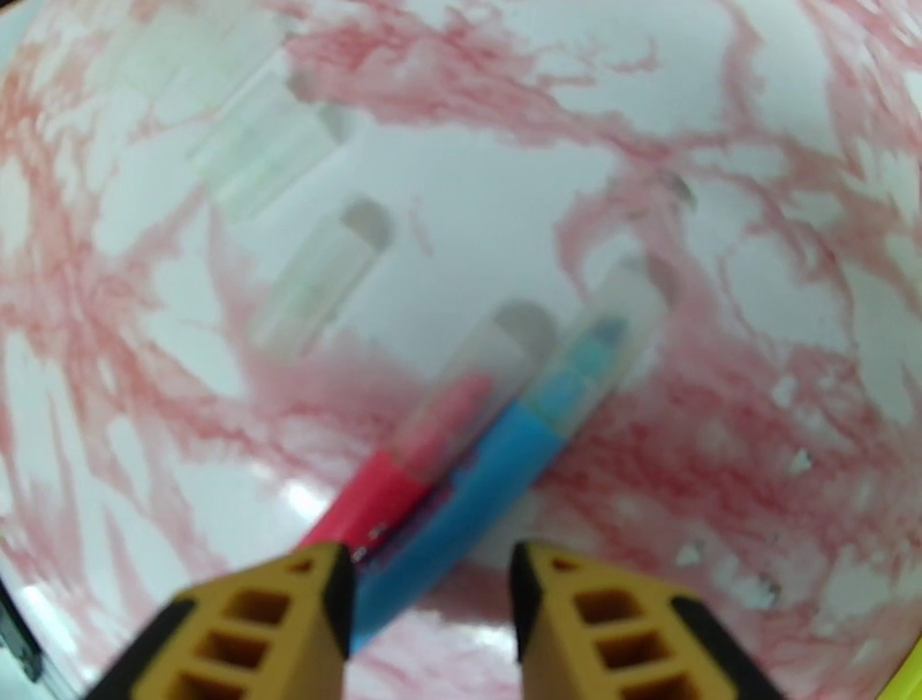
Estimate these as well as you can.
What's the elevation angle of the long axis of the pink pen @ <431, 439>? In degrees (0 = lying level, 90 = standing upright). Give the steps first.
Ends: lower <319, 564>; upper <540, 307>
Axis, upper to lower (right, down, forward): x=-0.64, y=0.75, z=-0.16
Up: x=-0.18, y=-0.03, z=-0.98
Result: 14 deg
